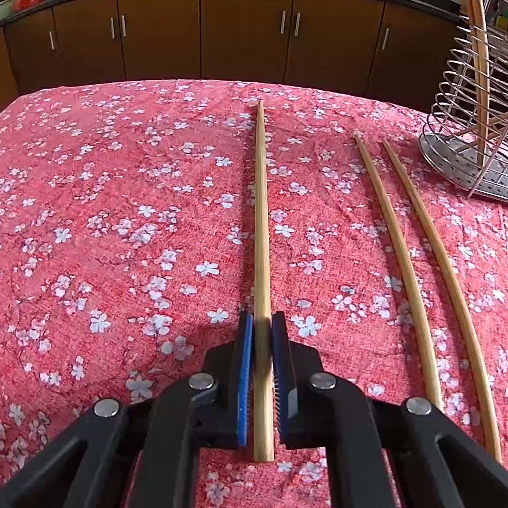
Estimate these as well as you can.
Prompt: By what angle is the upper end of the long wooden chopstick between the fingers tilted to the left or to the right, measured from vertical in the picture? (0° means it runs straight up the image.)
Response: 0 deg

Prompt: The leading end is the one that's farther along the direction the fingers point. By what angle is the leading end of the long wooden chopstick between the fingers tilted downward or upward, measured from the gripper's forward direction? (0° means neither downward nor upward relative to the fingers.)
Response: 36 deg up

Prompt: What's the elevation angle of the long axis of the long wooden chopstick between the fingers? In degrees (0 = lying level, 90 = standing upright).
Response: 0 deg

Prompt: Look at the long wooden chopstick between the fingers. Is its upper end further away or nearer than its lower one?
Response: Further away

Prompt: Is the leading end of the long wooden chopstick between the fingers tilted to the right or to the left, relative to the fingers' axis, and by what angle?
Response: 0 deg

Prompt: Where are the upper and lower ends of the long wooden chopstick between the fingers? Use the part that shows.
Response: (260, 99) and (263, 462)

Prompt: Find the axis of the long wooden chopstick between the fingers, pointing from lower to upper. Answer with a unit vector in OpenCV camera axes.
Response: (0.01, -0.80, 0.60)

